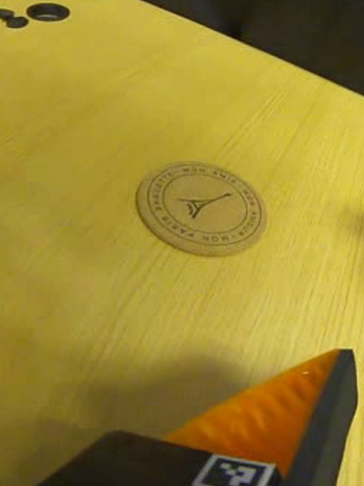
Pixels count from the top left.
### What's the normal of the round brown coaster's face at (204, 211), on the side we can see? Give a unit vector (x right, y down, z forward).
x=0.16, y=-0.60, z=-0.78

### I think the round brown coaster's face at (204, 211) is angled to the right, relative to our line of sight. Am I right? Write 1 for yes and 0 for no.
1

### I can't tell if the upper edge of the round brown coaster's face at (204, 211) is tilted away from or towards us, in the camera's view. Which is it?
Away

